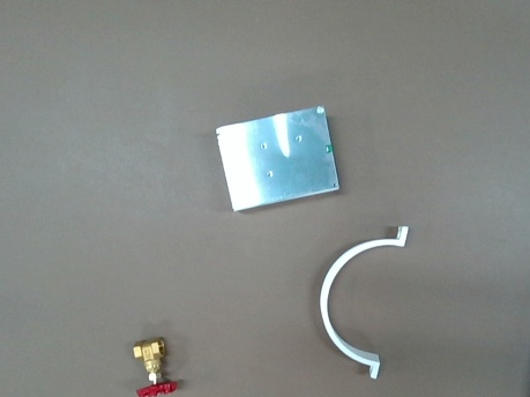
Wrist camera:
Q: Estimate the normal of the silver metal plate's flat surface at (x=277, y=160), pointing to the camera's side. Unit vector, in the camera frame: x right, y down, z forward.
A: (-0.04, -0.03, -1.00)
